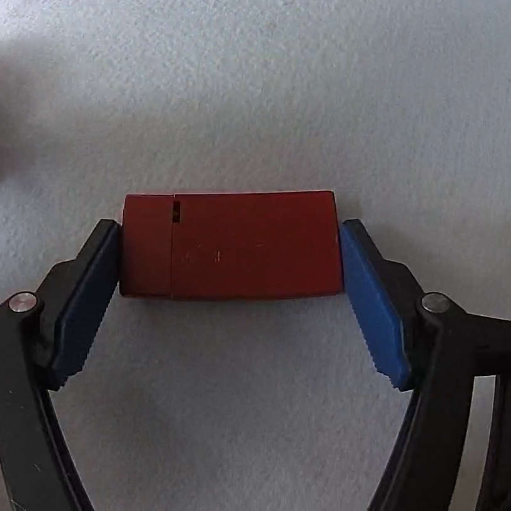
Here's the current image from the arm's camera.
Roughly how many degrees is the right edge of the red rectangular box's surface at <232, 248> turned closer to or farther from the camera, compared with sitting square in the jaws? closer to the camera by 1 degree
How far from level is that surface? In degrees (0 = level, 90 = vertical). 2 degrees
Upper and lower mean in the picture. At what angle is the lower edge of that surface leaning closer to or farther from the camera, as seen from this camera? closer to the camera by 10 degrees
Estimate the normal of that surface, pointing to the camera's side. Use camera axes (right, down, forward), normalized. (0.04, -0.16, -0.99)
